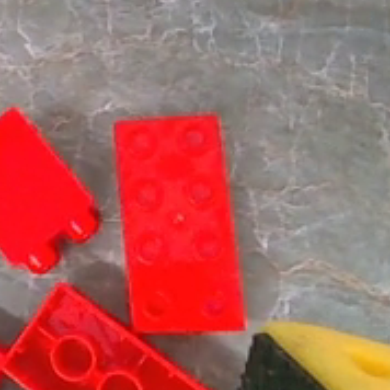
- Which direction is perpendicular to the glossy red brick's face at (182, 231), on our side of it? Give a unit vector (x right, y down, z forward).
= x=0.02, y=-0.11, z=-0.99
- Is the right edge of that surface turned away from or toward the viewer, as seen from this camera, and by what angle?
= 1° away from the viewer.
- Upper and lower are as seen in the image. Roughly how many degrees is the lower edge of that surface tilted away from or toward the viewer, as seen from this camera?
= 4° toward the viewer.
